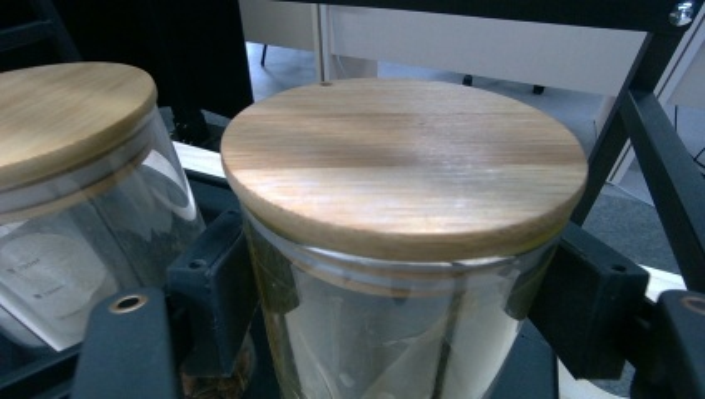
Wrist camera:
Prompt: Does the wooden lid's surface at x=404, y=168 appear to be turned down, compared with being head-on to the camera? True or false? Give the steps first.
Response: Normal (right, down, forward): (0.01, -0.80, -0.60)
Result: False

